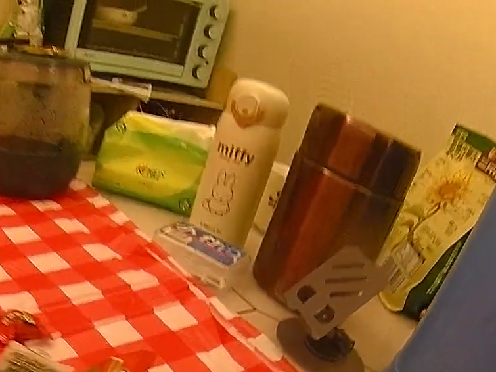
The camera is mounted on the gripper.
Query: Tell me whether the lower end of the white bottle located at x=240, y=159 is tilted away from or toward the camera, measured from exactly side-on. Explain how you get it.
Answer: Ends: lower x=216, y=238; upper x=263, y=82
Axis, upper to lower (right, down, forward): x=-0.31, y=0.91, z=0.26
Result: away from the camera
